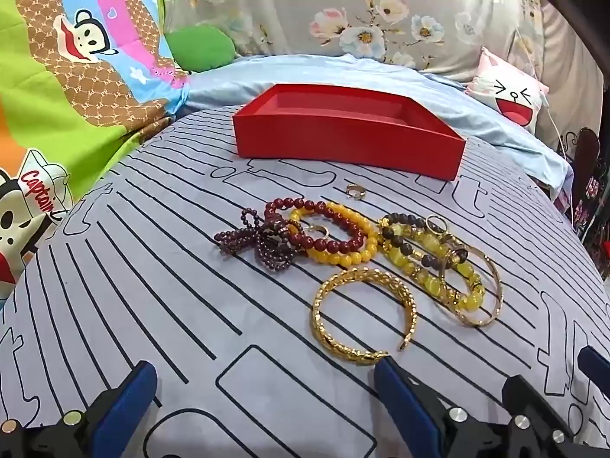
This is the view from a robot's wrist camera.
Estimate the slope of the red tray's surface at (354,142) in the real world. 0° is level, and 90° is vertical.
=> 89°
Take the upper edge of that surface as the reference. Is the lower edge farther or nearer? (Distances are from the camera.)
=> Farther
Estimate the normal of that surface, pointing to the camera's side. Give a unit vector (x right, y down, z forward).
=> [-0.06, 0.65, -0.76]
